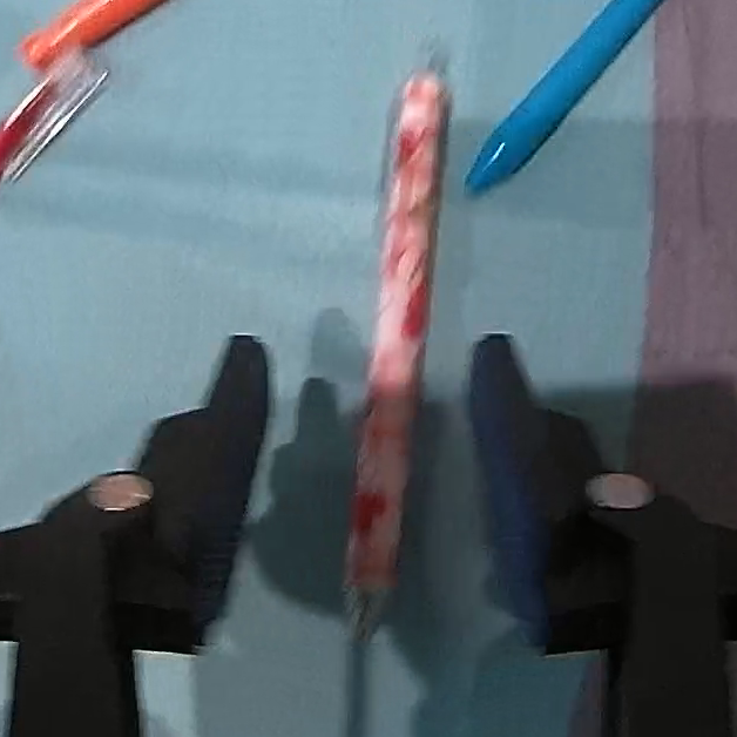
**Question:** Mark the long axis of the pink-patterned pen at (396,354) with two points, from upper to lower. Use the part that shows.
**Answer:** (425,68) and (363,636)

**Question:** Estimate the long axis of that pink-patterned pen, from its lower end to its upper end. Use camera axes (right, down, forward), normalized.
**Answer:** x=0.12, y=-0.98, z=0.17

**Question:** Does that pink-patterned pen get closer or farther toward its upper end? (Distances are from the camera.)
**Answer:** Farther.

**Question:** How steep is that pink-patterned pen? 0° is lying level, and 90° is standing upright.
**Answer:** 1°.

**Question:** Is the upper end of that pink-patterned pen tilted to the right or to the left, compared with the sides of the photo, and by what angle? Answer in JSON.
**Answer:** {"direction": "right", "degrees": 6}

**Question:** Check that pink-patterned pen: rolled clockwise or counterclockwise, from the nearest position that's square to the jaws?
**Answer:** CW.

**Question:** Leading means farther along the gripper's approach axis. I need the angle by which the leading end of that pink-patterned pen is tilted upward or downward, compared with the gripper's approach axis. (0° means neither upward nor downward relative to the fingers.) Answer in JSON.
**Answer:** {"direction": "up", "degrees": 49}

